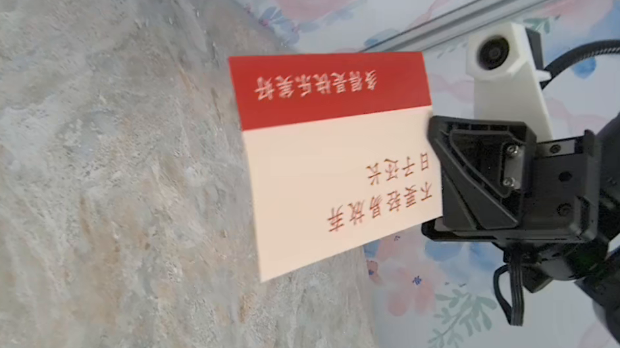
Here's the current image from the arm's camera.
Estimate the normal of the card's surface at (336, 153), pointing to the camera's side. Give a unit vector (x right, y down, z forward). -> [0.69, -0.05, -0.72]
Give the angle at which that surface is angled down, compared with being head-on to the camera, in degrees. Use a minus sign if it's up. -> -7
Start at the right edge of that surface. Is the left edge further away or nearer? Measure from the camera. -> nearer
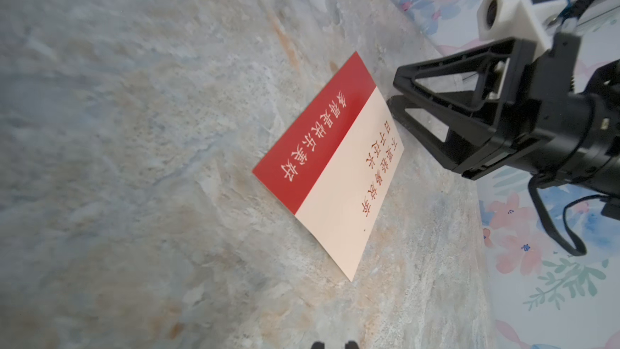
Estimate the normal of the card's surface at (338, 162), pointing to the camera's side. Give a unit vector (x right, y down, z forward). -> [0.62, -0.28, -0.74]
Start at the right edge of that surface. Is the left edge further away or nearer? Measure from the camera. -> nearer
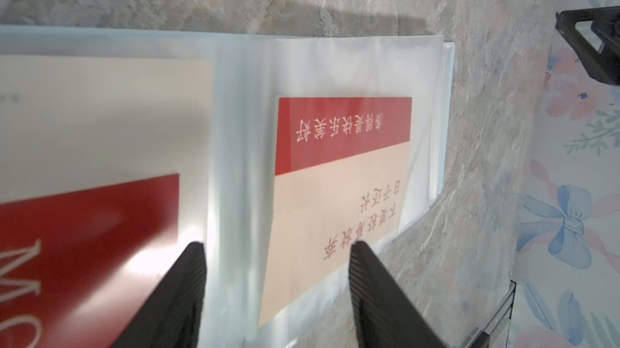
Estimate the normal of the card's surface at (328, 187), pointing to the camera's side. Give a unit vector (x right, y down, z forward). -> [0.74, 0.30, -0.60]
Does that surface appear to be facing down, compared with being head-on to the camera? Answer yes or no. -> yes
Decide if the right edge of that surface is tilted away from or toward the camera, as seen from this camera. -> away
